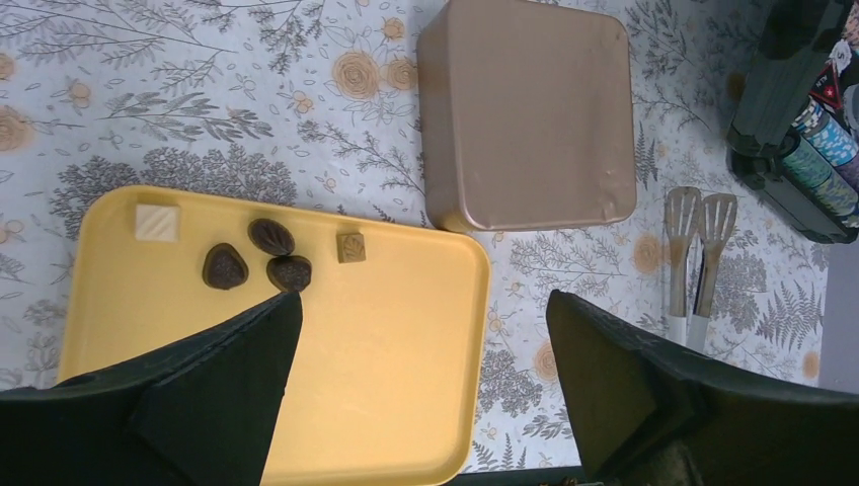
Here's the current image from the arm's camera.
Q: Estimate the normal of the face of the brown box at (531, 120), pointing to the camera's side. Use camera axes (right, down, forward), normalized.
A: x=0.39, y=-0.02, z=-0.92
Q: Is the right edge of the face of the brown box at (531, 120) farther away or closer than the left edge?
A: Farther away.
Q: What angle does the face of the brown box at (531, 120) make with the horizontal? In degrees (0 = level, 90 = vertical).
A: 1 degree.
